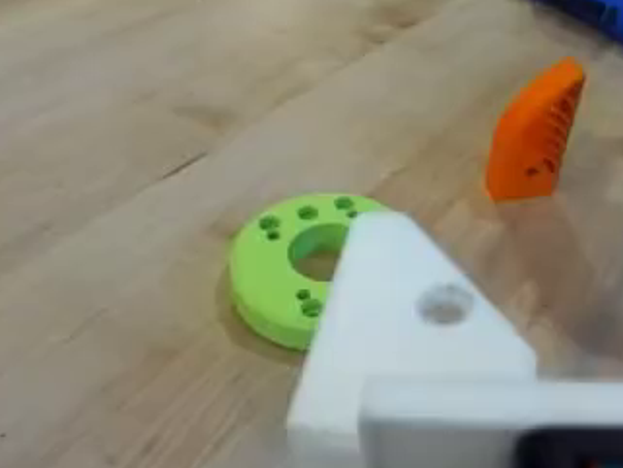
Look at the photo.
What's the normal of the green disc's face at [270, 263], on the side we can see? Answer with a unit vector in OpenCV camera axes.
(-0.03, -0.70, -0.71)
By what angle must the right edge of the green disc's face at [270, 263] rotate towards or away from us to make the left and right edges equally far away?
turn it 6 deg away from us
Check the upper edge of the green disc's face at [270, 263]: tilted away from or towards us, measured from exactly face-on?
away
